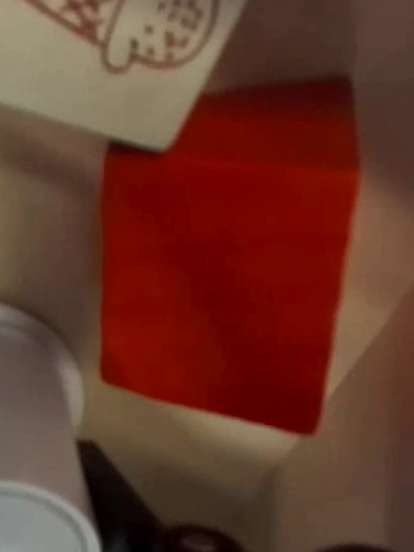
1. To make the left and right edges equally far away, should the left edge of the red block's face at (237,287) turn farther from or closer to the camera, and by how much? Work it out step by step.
Normal (right, down, forward): (0.01, 0.44, -0.90)
Result: Turn it 2 degrees farther from the camera
